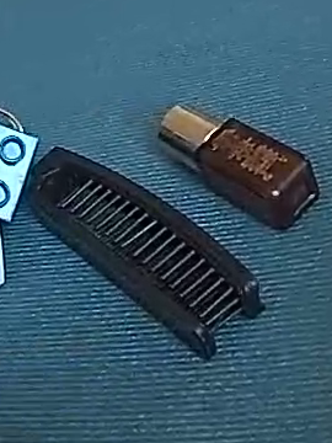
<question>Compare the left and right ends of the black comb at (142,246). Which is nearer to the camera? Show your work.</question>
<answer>Ends: left (39,159); right (245,330)
Axis, right to left (right, down, forward): [-0.60, -0.46, 0.66]
Result: Right</answer>
